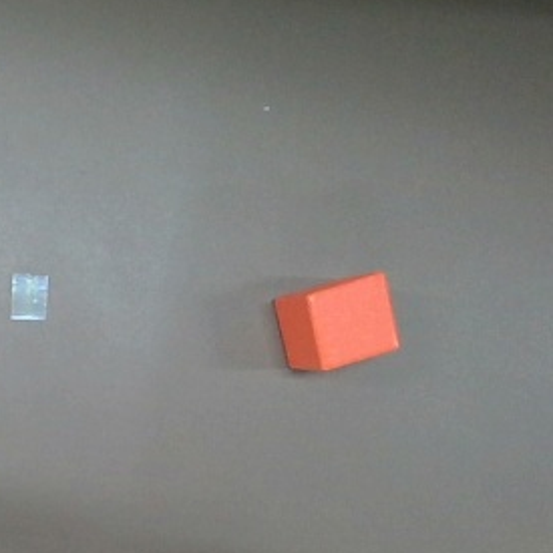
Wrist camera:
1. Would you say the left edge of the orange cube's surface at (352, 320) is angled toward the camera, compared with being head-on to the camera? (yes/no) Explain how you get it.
Normal (right, down, forward): (0.40, 0.00, -0.92)
Result: Yes.
